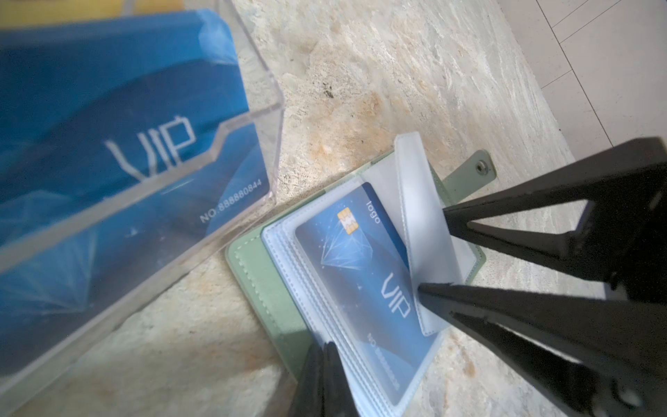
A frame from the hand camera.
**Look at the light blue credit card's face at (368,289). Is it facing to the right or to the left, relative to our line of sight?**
right

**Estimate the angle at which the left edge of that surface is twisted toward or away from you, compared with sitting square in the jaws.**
toward by 28°

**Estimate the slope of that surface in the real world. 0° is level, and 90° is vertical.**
3°

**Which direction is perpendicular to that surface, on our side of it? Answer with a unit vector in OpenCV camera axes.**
x=0.51, y=-0.30, z=-0.81

